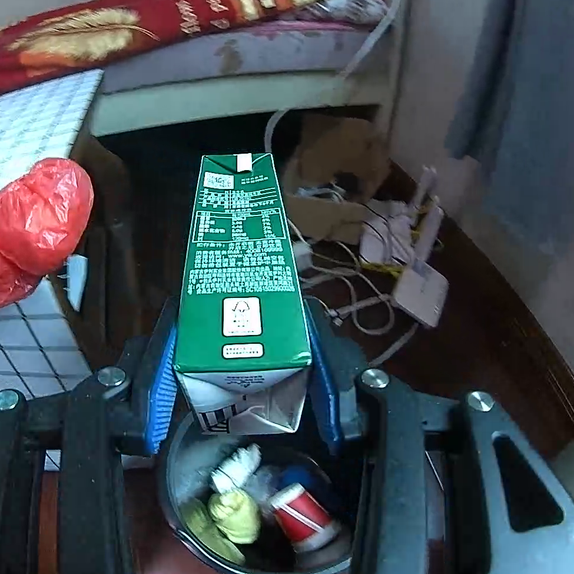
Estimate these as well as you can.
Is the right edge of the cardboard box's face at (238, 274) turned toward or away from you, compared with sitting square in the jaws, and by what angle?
Toward me by 3 degrees.
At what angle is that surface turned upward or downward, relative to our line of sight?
Upward by 46 degrees.
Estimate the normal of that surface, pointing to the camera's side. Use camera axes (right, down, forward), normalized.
(0.03, -0.69, -0.72)
